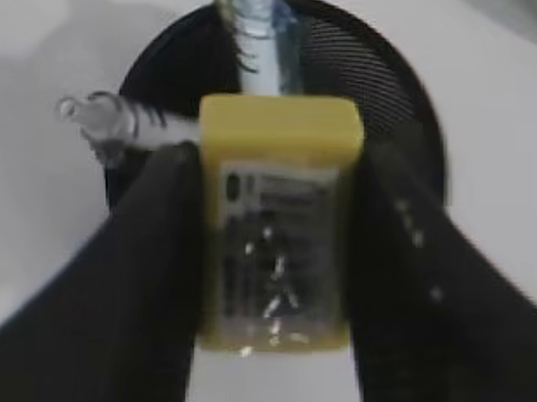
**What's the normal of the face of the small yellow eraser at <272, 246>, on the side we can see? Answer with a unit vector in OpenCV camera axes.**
(0.04, 0.45, -0.89)

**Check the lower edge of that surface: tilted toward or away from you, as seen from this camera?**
Away.

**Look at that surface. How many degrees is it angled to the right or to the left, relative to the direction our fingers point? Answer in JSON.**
{"direction": "right", "degrees": 2}

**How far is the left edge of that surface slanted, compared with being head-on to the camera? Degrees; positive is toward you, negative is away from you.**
3

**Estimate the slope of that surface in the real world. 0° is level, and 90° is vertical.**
36°.

